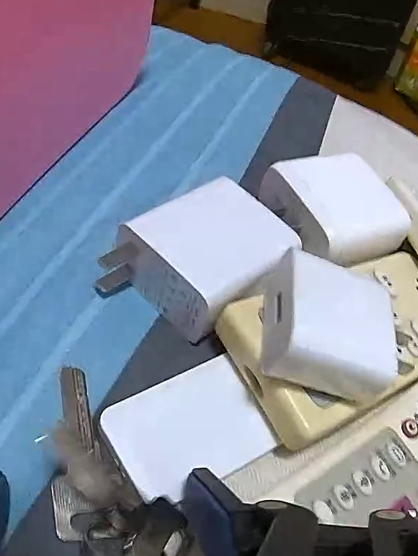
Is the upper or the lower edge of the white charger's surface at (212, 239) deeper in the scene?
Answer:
the upper edge
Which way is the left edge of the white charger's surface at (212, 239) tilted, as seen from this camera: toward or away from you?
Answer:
toward
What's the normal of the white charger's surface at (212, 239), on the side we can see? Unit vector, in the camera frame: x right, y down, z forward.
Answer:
[0.23, -0.61, -0.76]
